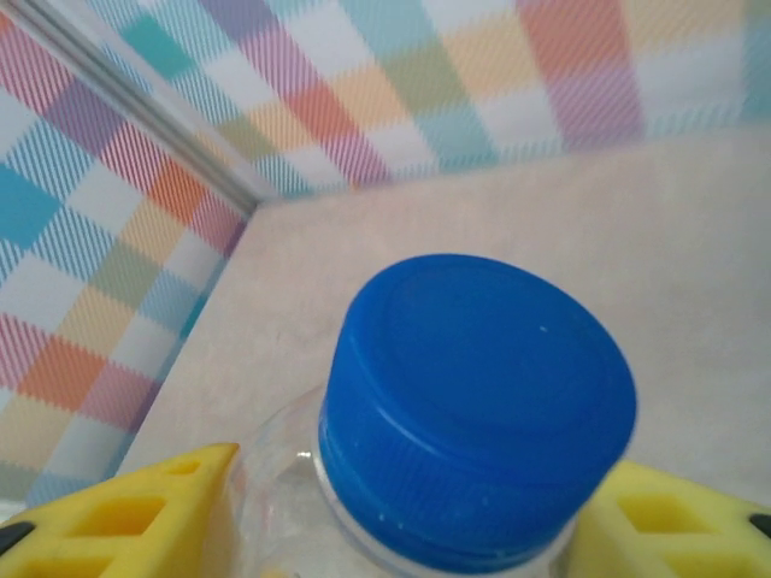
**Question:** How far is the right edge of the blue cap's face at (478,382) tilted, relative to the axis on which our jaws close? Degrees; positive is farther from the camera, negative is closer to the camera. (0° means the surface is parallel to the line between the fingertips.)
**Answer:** 7

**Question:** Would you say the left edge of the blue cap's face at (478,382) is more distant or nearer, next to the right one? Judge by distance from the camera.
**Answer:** nearer

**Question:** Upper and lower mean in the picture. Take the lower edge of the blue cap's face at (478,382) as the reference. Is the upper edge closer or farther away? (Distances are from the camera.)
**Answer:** farther away

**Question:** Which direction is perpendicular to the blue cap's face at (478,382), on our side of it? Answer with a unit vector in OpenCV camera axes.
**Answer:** (0.12, -0.69, -0.71)

